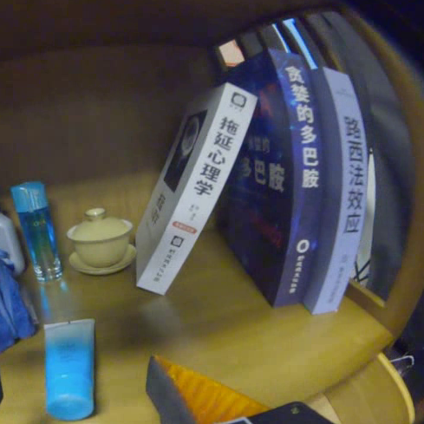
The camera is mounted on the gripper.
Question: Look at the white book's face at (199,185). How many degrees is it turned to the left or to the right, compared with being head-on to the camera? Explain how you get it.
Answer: Normal (right, down, forward): x=0.20, y=0.27, z=-0.94
Result: 10 deg to the right

